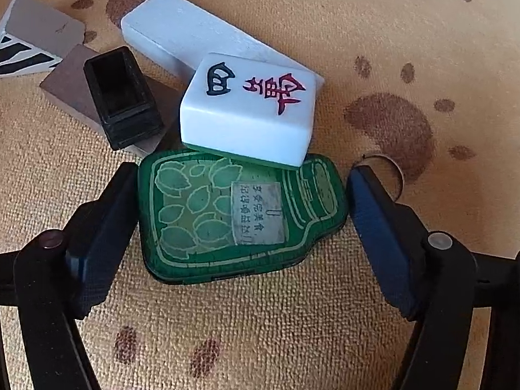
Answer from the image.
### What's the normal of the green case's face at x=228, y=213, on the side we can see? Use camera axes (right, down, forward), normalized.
[0.15, -0.29, -0.94]

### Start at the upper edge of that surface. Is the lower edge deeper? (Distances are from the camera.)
No

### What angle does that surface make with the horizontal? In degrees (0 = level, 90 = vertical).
2 degrees

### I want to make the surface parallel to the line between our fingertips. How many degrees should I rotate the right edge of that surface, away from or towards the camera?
Turn it towards the camera by 5 degrees

